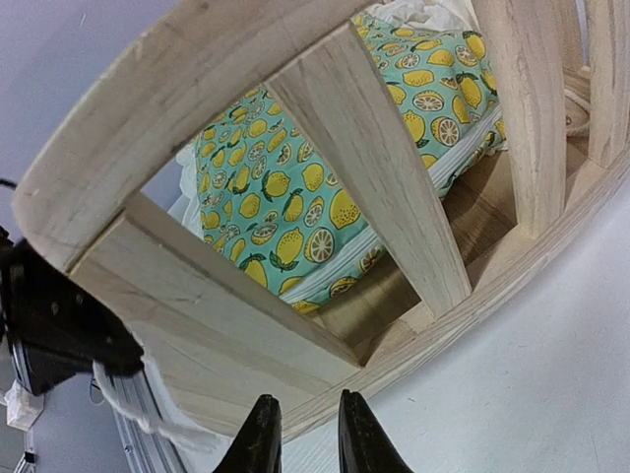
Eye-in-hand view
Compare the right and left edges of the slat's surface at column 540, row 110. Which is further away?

the right edge

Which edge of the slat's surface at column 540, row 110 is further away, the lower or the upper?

the lower edge

